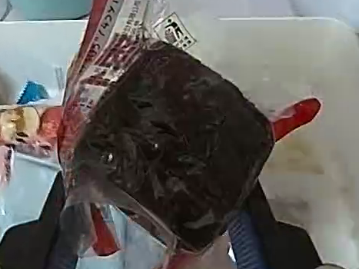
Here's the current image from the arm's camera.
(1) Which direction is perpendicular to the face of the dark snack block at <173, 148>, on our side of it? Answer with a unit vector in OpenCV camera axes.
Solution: x=0.23, y=-0.15, z=-0.96
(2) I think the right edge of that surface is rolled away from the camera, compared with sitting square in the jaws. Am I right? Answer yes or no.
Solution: Yes.
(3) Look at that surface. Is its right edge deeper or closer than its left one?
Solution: Deeper.
